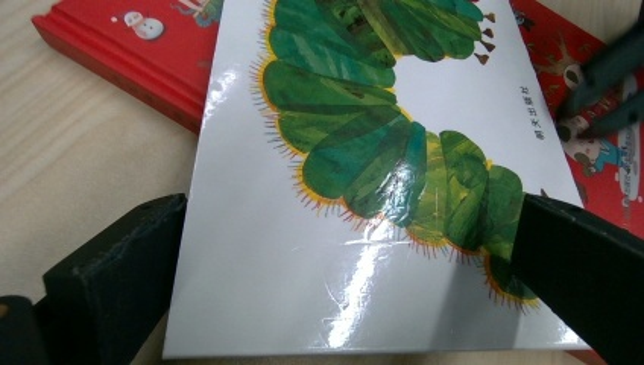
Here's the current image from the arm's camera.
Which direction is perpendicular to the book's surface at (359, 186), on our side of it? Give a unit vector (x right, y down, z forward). (0.24, -0.39, -0.89)
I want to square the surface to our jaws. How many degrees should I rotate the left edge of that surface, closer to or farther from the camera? Turn it 14 deg farther from the camera
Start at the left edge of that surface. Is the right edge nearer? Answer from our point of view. No
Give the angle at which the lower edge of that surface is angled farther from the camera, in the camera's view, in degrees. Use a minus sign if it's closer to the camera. -24
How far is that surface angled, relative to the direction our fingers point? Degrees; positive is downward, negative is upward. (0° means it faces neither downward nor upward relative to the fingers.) -41
